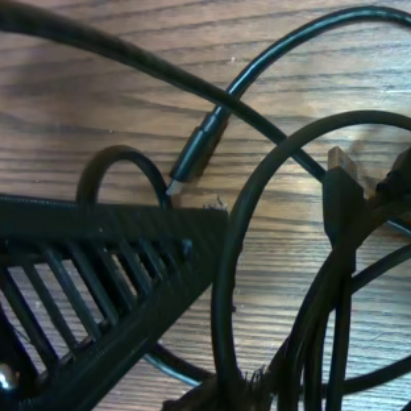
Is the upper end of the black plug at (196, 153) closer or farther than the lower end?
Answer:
Closer
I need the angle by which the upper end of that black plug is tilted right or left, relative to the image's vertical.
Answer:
Right by 33 degrees
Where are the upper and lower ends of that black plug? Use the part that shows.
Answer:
(222, 112) and (170, 194)
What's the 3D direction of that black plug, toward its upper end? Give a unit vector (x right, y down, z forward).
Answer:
x=0.49, y=-0.80, z=-0.35
